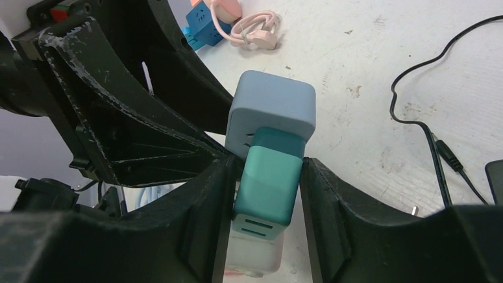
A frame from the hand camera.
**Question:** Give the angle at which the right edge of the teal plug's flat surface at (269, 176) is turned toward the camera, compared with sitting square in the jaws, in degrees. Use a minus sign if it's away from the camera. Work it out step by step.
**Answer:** Normal (right, down, forward): [0.05, -0.43, -0.90]
Line between the fingertips: [1.00, 0.00, -0.07]
Result: -7

